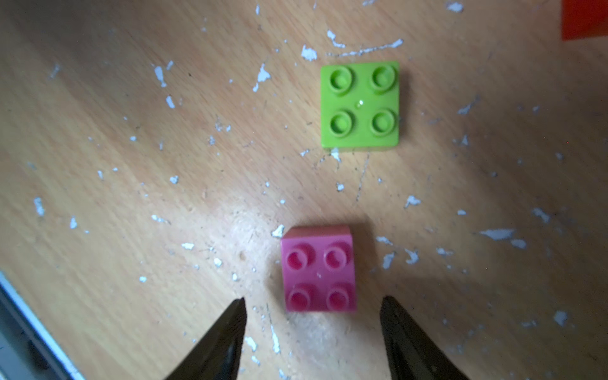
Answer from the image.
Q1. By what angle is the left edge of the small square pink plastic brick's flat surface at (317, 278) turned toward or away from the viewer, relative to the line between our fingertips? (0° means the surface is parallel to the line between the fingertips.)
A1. 5° away from the viewer

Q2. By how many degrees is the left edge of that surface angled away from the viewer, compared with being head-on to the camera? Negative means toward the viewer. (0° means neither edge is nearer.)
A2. 3

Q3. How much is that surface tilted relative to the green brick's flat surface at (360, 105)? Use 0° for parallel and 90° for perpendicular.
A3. 4°

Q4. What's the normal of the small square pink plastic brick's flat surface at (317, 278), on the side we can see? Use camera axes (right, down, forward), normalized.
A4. (-0.11, 0.05, -0.99)

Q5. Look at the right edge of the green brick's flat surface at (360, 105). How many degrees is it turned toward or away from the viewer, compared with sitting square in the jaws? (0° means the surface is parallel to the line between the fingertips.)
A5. 6° toward the viewer

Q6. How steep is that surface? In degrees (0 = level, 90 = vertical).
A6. 4°

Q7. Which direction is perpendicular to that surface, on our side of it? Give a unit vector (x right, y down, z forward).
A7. (-0.11, 0.12, -0.99)

